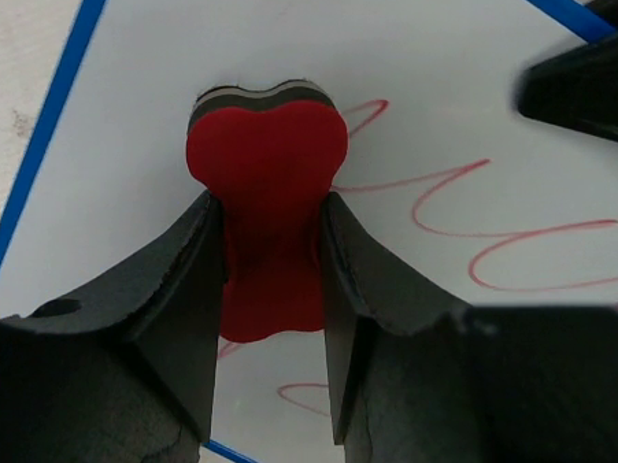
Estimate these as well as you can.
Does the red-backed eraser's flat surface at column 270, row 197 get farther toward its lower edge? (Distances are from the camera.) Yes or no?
Yes.
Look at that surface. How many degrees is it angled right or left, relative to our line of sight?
1 degree right.
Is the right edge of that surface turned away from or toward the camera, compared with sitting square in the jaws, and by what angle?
4 degrees away.
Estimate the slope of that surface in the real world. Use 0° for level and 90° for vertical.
31 degrees.
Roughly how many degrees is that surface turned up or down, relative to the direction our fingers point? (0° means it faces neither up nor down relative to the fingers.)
28 degrees up.
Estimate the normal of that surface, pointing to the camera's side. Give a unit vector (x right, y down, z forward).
(0.08, 0.54, -0.84)
